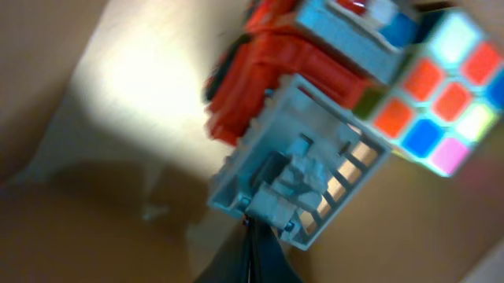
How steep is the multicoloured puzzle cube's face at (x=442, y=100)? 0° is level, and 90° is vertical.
2°.
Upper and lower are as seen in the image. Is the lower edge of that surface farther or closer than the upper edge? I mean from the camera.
Farther.
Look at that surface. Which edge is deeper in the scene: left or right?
Right.
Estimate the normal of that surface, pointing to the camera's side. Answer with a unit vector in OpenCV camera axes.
[0.15, 0.29, -0.95]
